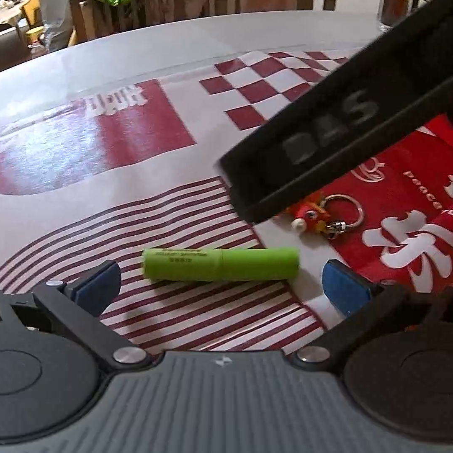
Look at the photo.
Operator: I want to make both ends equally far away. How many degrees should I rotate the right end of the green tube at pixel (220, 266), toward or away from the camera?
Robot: turn it 1 deg toward the camera
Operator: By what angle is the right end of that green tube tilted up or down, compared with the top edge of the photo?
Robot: 0 deg
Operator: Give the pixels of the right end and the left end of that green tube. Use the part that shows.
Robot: (299, 264) and (142, 264)
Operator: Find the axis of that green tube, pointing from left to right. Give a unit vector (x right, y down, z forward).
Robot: [1.00, 0.00, 0.04]
